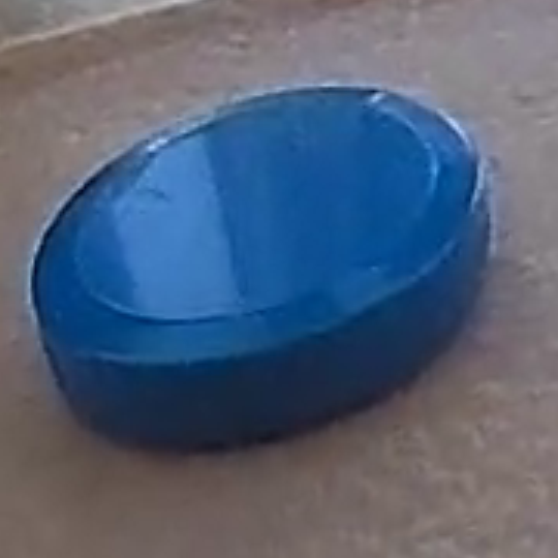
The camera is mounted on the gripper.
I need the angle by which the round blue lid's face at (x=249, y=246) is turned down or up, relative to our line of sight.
up by 52°

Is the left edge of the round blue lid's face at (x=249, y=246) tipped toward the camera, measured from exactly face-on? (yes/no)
no

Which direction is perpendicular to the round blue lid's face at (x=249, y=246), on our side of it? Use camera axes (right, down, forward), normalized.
(-0.17, -0.77, -0.62)

